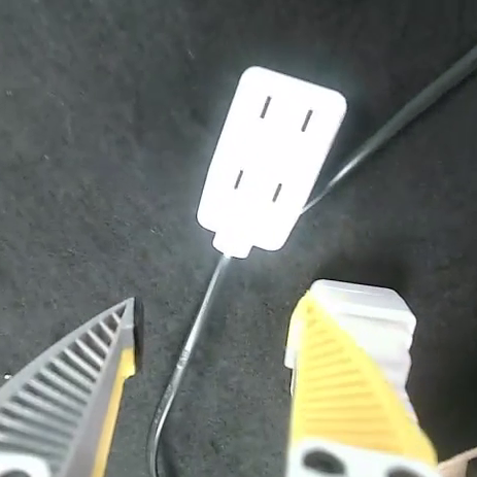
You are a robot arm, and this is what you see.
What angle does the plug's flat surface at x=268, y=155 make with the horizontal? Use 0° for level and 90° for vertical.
3 deg.
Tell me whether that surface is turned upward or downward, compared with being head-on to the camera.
Down.
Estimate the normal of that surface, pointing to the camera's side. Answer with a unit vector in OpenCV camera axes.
(-0.05, 0.31, -0.95)
